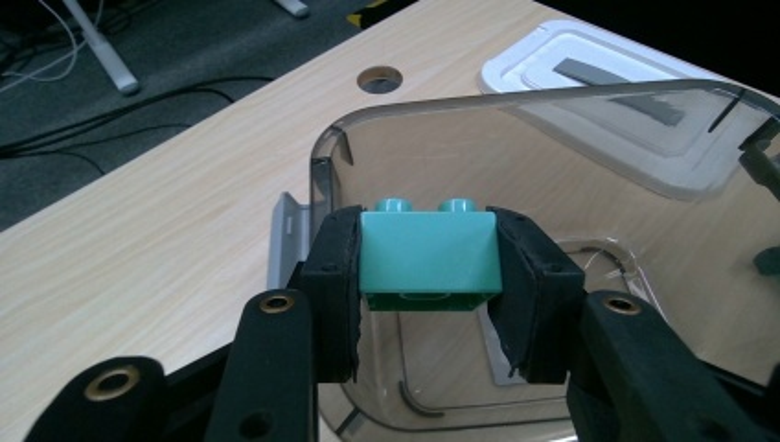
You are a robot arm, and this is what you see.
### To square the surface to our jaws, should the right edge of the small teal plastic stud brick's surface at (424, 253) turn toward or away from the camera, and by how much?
0°

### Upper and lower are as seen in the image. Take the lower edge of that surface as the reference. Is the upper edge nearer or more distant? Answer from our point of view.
more distant

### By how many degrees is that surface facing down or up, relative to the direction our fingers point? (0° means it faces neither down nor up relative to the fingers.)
up by 36°

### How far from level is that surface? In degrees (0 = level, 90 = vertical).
16°

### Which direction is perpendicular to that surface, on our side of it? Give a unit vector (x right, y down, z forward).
x=-0.01, y=-0.32, z=-0.95

